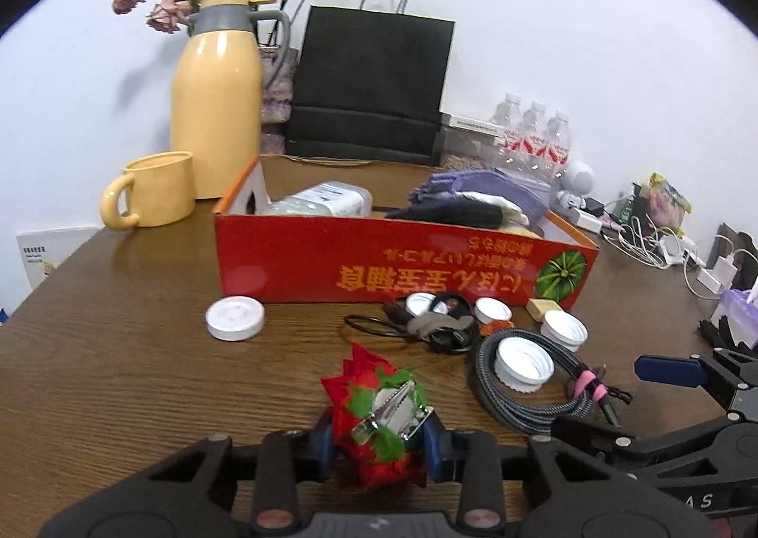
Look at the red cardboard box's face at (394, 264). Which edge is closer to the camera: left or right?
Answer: left
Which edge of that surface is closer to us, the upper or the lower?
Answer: upper
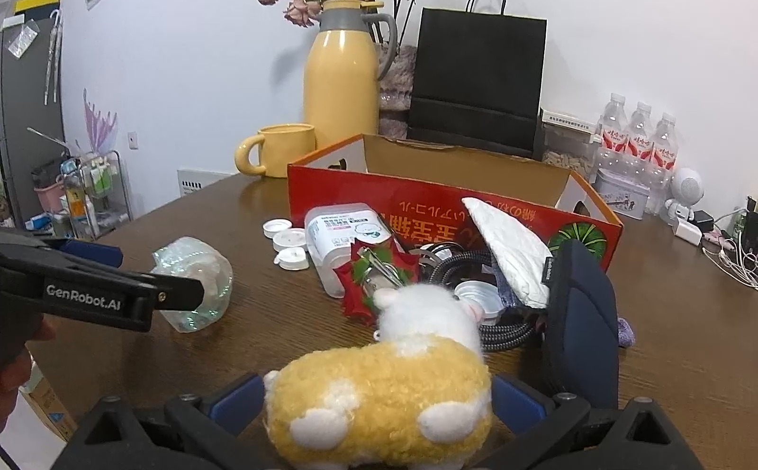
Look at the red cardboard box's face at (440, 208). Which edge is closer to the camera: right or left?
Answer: right
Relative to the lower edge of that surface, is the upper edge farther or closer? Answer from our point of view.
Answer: closer
